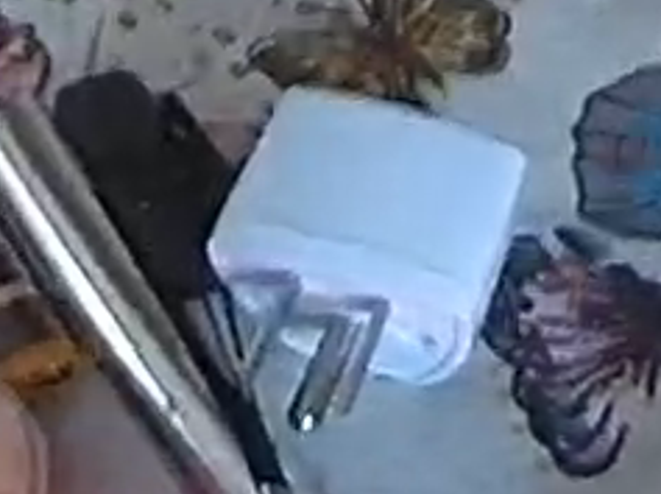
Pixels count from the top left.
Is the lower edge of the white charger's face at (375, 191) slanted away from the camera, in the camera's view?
No.
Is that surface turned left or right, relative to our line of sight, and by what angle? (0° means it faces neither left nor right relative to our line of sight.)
2° right.
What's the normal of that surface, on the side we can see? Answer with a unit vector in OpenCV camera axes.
[0.02, -0.51, -0.86]
